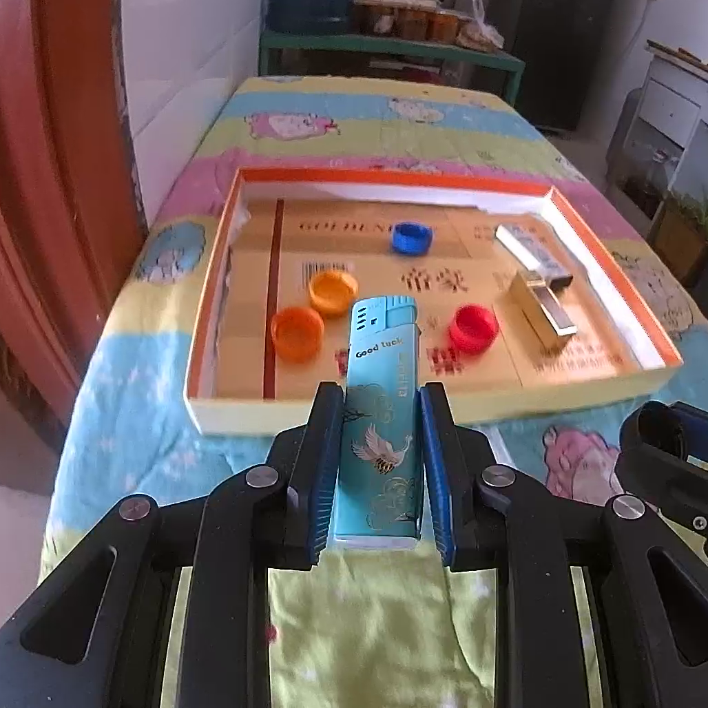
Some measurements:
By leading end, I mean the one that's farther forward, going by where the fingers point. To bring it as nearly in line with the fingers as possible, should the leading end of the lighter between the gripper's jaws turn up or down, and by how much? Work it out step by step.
Ends: upper 385,295; lower 378,547
Axis, lower to upper (right, down, forward): x=0.06, y=-0.88, z=0.47
Fingers: x=0.06, y=-0.42, z=0.91
Result: turn it down by 37 deg
